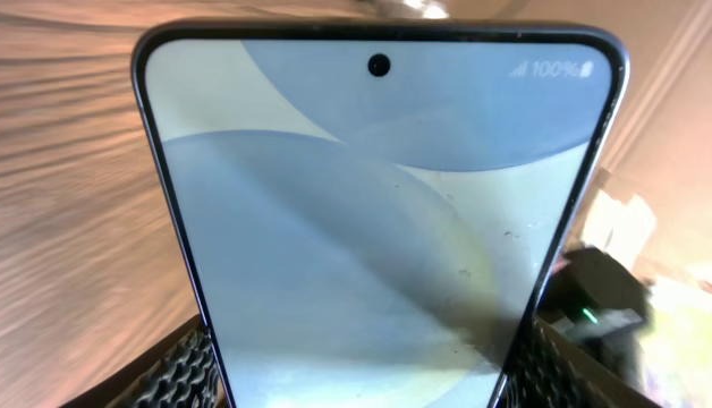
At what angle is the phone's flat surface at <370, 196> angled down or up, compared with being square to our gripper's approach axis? 6 degrees down.
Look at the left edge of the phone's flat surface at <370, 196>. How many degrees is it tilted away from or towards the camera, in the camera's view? 4 degrees towards the camera.
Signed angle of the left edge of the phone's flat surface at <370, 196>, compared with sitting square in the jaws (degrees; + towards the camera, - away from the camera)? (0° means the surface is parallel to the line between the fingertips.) 1
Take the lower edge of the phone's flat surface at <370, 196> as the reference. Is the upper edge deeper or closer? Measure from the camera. Closer.
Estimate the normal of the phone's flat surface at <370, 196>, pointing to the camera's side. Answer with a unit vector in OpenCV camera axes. [0.03, 0.53, -0.85]
